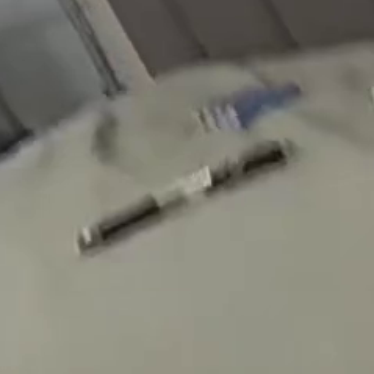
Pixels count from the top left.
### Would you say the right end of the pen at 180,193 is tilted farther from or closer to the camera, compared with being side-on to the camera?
Farther from the camera

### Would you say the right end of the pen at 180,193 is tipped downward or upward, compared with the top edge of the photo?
Upward

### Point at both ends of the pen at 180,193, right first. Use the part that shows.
288,145 and 76,246

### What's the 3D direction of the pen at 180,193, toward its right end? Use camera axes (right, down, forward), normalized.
(0.86, -0.44, 0.24)

